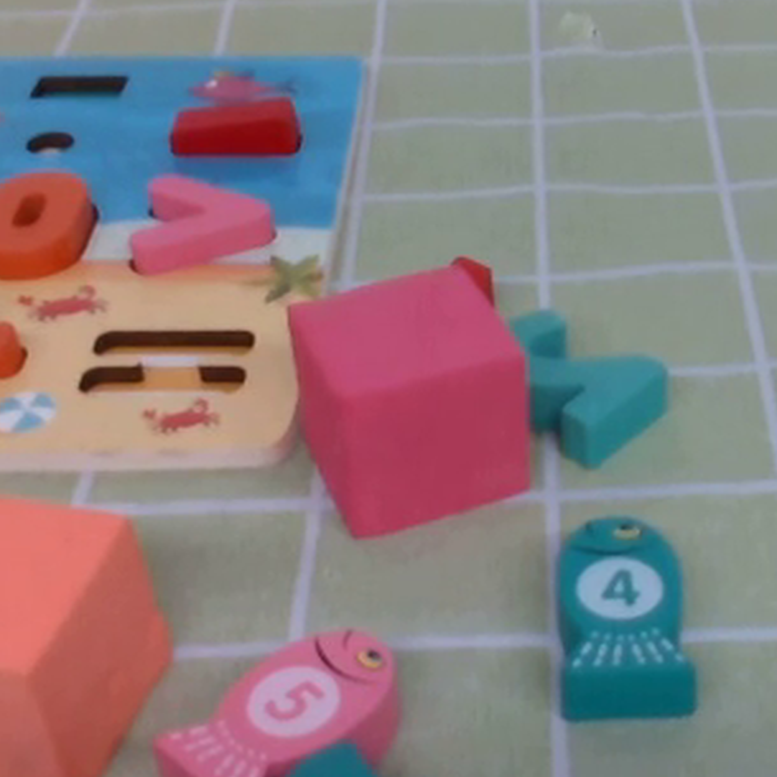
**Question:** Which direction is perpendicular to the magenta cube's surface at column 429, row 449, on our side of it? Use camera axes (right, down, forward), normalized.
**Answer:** x=0.32, y=0.58, z=-0.75

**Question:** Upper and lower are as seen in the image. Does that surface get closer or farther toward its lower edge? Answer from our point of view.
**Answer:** farther

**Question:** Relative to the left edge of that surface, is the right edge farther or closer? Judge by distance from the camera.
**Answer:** farther

